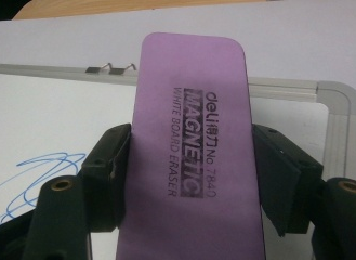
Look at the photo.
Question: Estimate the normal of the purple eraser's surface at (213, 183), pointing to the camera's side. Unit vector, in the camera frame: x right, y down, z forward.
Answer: [-0.03, -0.37, -0.93]

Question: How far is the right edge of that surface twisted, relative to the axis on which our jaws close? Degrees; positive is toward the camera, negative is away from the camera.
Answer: 5

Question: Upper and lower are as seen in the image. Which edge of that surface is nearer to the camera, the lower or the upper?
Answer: lower

